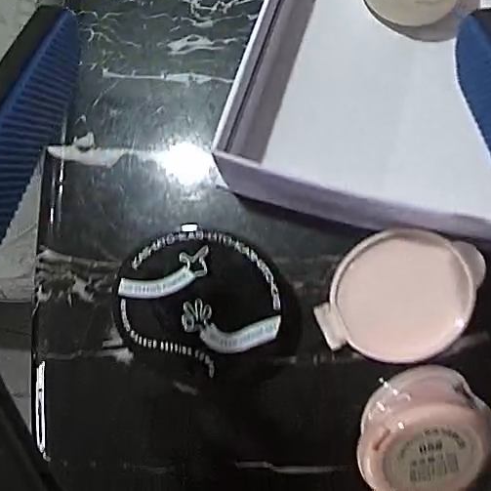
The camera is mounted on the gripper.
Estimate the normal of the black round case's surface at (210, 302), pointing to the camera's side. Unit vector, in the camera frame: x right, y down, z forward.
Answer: x=-0.04, y=-0.07, z=-1.00
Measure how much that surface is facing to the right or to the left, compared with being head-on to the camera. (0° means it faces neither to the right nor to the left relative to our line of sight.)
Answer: 6° to the left
